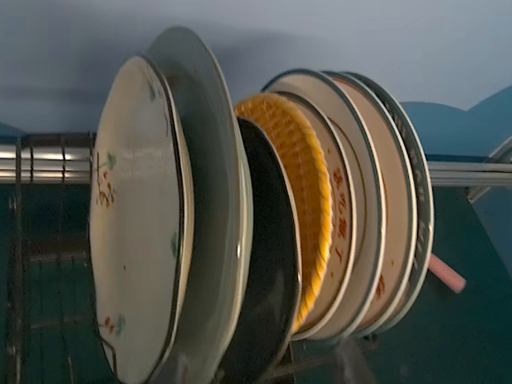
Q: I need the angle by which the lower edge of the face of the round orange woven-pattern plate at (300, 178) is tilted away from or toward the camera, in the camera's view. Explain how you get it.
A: Normal (right, down, forward): x=-0.74, y=-0.08, z=-0.67
Result: 7 degrees toward
